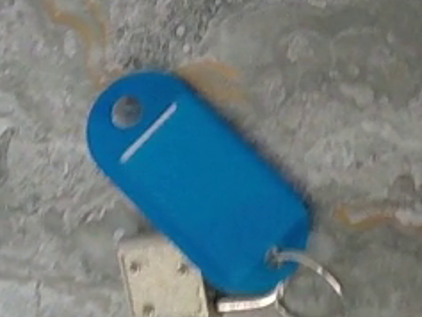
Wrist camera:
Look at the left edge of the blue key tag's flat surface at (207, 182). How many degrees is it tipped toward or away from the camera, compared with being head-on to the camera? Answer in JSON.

{"direction": "away", "degrees": 13}

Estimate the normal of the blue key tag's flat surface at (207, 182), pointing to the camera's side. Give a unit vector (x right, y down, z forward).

(-0.23, -0.06, -0.97)

